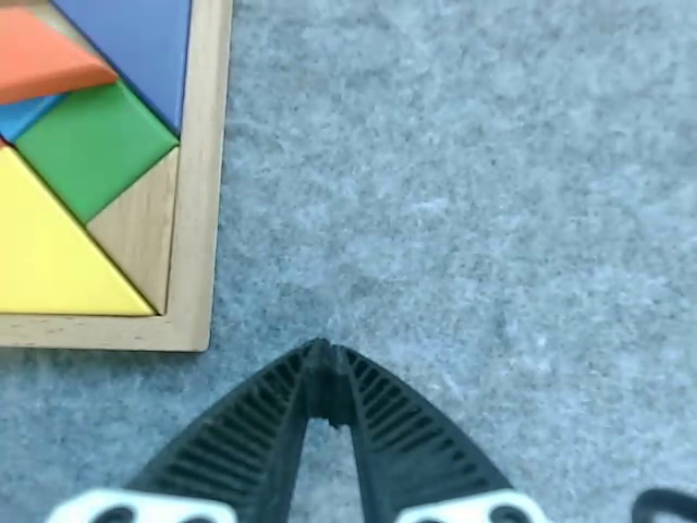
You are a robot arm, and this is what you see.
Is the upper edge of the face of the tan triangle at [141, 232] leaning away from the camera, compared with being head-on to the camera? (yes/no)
Yes.
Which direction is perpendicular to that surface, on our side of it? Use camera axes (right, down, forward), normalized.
[-0.04, -0.15, -0.99]
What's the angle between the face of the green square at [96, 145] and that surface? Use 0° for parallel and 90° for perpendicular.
1°.
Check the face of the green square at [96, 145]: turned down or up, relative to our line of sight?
Up.
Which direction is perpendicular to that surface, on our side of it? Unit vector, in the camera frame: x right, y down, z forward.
[-0.06, -0.15, -0.99]
